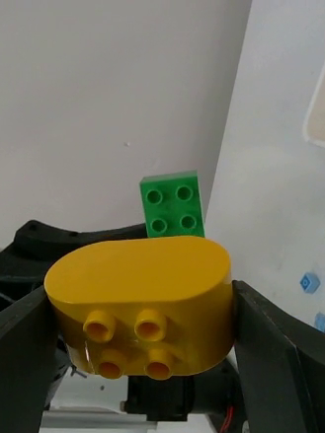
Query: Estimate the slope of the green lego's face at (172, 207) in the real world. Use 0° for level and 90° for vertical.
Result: 72 degrees
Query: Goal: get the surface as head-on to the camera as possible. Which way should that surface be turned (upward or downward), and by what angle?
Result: Turn it up by 8 degrees
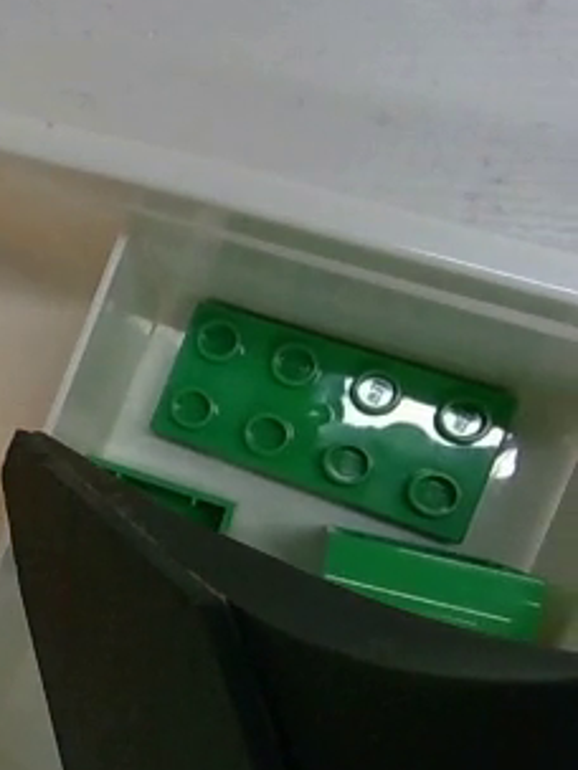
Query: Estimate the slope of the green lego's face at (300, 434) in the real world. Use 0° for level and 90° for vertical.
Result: 1 degree
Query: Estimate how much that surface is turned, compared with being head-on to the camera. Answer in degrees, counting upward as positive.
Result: 2
